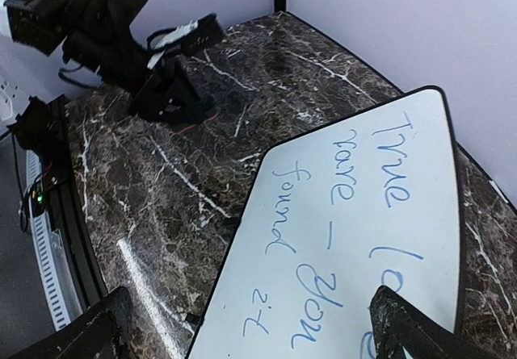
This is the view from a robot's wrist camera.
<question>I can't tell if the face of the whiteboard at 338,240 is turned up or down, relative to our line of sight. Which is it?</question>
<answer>up</answer>
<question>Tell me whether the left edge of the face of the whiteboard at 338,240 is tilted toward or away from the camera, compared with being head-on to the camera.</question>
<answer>away</answer>
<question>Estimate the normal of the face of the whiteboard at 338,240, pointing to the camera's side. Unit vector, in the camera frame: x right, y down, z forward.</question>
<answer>(-0.69, -0.54, -0.49)</answer>
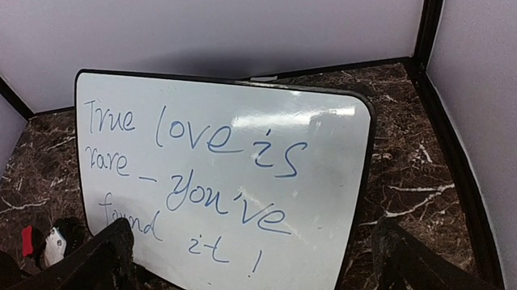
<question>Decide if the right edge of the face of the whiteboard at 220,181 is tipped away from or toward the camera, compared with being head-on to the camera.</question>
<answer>toward</answer>
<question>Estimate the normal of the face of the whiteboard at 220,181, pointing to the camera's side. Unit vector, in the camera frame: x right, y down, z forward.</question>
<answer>(-0.37, 0.21, -0.90)</answer>
